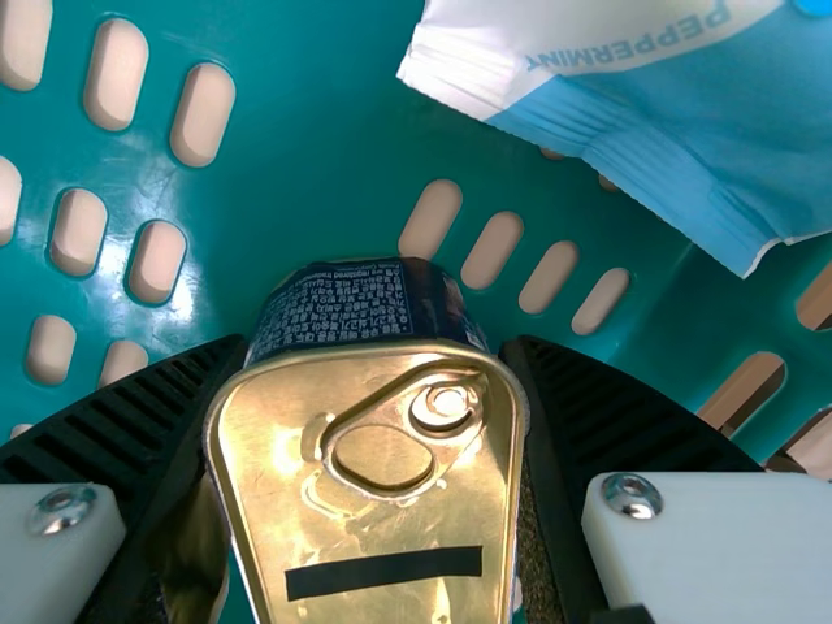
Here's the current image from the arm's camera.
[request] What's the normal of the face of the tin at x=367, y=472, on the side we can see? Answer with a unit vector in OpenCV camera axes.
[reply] x=0.09, y=0.37, z=-0.92
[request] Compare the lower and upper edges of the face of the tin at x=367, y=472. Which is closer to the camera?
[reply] The upper edge
